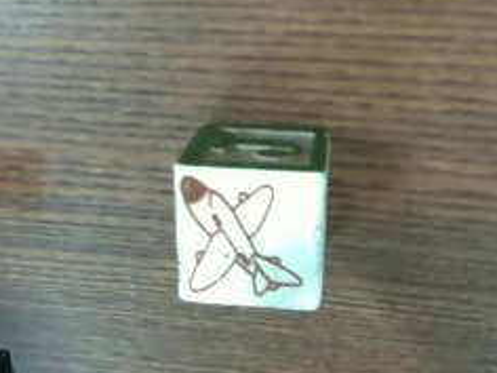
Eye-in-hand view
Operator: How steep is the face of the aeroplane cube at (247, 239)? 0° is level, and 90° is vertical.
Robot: 1 deg
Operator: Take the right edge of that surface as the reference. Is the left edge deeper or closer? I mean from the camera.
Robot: deeper
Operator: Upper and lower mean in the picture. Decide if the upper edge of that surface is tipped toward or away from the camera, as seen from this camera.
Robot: toward
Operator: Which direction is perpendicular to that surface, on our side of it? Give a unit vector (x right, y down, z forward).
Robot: (-0.16, 0.35, -0.92)
